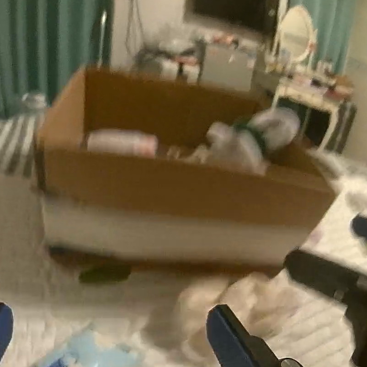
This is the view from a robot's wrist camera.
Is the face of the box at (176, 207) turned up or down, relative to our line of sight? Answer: down
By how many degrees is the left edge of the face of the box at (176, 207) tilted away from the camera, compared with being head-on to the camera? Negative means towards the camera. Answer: -11
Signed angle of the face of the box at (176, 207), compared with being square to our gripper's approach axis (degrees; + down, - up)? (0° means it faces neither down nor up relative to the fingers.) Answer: 30
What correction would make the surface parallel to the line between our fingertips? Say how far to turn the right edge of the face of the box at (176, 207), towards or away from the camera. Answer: turn it 2 deg away from the camera
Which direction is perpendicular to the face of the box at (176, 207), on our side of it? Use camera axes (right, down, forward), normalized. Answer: [0.17, 0.58, -0.79]
